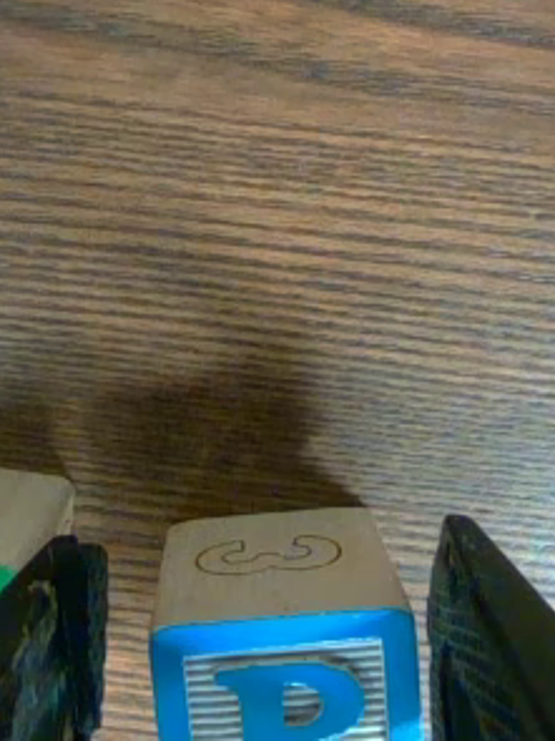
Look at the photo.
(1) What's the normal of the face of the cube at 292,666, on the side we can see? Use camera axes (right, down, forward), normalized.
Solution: x=0.02, y=0.15, z=-0.99
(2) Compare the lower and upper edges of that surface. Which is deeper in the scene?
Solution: the lower edge
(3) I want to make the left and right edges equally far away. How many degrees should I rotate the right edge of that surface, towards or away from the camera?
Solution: turn it 2° towards the camera
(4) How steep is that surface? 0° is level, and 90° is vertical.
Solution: 3°
